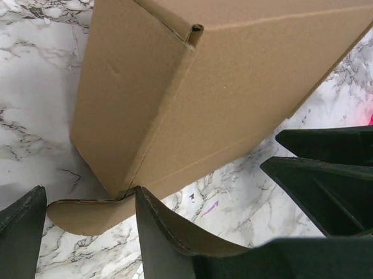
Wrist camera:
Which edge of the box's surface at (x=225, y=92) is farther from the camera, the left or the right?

the right edge

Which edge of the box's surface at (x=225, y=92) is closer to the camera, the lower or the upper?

the upper edge

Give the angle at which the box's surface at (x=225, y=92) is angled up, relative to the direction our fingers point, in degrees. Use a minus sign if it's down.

-7

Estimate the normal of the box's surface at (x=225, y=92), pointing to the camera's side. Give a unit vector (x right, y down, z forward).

(0.67, 0.67, -0.32)

